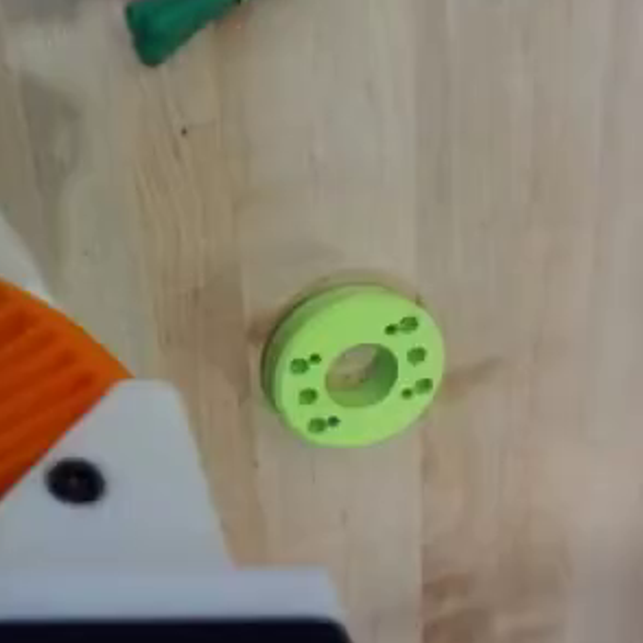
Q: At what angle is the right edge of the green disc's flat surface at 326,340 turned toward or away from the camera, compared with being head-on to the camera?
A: away from the camera by 29°
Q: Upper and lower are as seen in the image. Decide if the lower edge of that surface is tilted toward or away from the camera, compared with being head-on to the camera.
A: away from the camera
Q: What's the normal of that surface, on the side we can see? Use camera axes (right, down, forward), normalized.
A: [0.44, 0.39, -0.81]
